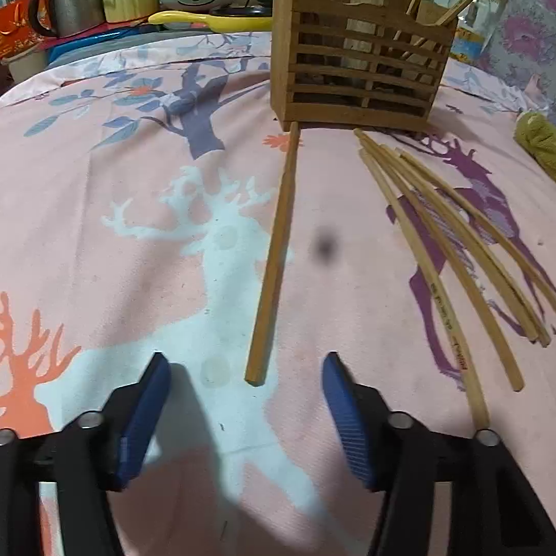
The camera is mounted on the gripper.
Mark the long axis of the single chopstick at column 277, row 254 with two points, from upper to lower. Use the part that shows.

column 296, row 121 and column 254, row 386

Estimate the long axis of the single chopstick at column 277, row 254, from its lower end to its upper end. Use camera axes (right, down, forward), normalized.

(0.13, -0.82, 0.57)

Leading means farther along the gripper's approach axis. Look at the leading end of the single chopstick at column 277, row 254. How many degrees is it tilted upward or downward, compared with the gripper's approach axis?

41° up

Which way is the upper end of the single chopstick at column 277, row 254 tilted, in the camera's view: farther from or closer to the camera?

farther

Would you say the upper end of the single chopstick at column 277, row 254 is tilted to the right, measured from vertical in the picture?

yes

